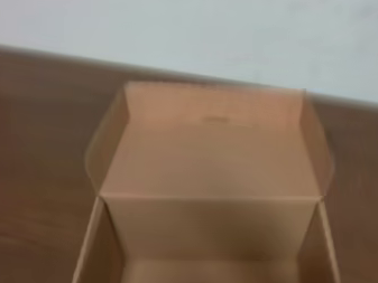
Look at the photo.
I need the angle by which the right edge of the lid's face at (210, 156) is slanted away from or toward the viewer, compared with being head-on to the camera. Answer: 0 degrees.
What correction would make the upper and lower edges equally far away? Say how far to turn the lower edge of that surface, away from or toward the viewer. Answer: Turn it 54 degrees away from the viewer.
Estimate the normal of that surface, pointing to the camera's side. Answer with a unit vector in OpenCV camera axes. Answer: (-0.03, -0.83, -0.56)
